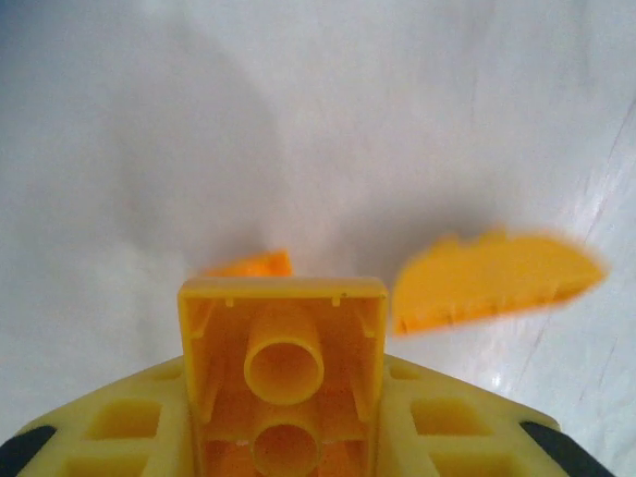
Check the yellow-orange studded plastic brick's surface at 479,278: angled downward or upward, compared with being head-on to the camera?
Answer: Upward.
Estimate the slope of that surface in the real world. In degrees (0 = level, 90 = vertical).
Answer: 37 deg.
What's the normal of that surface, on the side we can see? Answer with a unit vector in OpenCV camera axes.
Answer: x=-0.12, y=-0.44, z=-0.89
